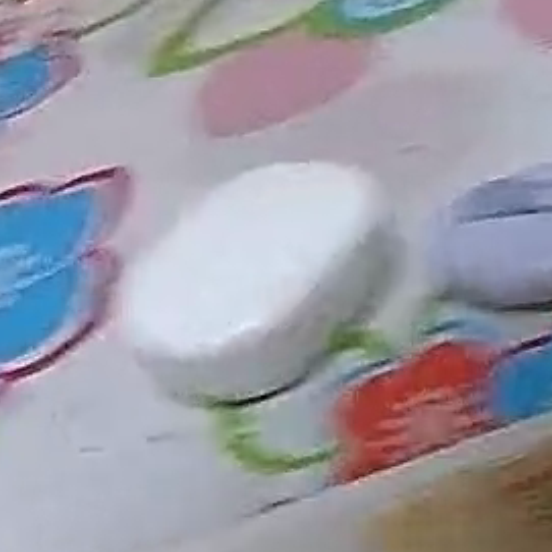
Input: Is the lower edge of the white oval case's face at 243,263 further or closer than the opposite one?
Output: closer
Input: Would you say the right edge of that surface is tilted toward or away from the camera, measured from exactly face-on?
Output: toward
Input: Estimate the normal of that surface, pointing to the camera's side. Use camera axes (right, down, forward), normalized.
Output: x=-0.37, y=-0.70, z=-0.61
